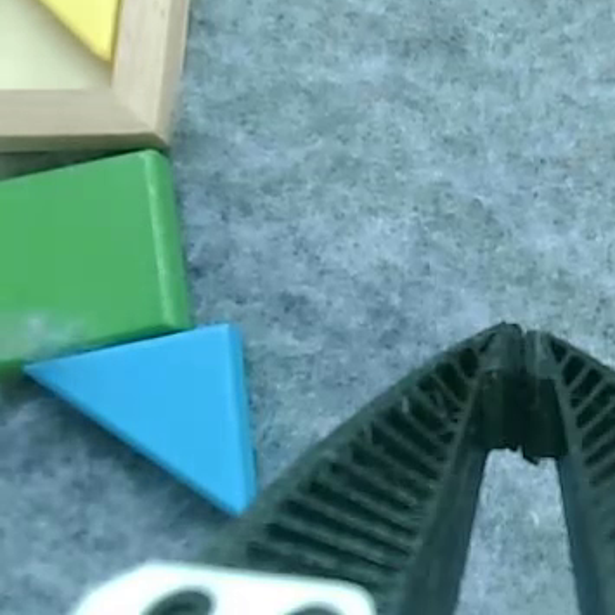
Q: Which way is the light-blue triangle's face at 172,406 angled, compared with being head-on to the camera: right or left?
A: Left
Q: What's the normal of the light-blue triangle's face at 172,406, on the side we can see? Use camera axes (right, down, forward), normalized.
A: (-0.23, -0.14, -0.96)
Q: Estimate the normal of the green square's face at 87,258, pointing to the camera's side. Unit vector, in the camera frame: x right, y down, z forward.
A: (-0.26, -0.16, -0.95)
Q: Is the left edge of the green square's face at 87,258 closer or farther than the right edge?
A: Farther
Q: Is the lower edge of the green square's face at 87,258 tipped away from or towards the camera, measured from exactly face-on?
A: Towards
